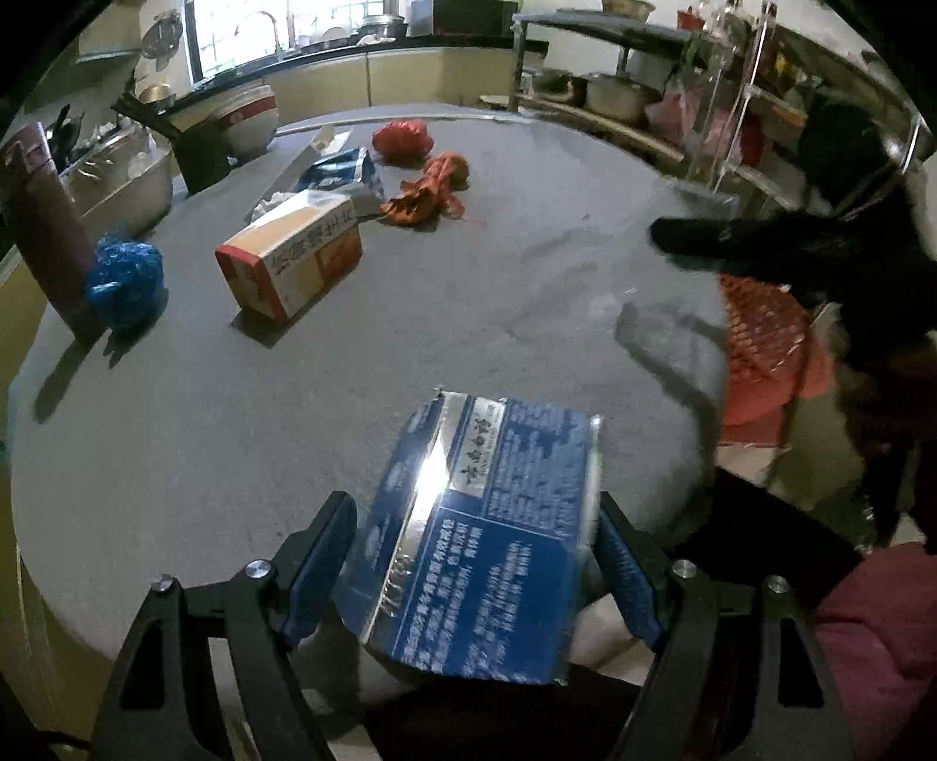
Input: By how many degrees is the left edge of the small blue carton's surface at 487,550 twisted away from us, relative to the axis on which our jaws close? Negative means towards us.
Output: 2
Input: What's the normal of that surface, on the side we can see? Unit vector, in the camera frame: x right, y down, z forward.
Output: [-0.02, -0.56, -0.83]
